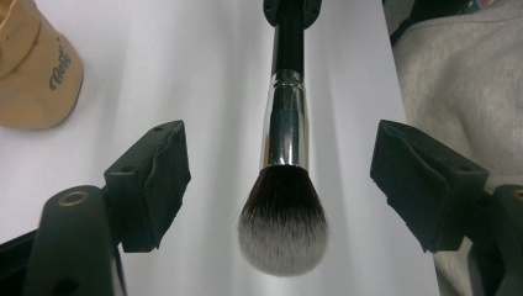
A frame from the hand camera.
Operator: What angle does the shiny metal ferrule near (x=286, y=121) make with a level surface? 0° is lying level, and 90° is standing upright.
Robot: 12 deg
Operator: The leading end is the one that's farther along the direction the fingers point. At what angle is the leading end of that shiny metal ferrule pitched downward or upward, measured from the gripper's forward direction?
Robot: Upward by 41 deg
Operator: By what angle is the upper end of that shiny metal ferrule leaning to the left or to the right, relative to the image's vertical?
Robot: To the right by 4 deg
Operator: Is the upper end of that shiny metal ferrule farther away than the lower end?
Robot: Yes
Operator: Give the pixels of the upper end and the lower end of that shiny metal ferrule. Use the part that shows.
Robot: (x=290, y=70) and (x=282, y=169)
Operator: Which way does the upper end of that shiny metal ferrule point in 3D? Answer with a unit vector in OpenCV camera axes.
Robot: x=0.11, y=-0.85, z=0.52
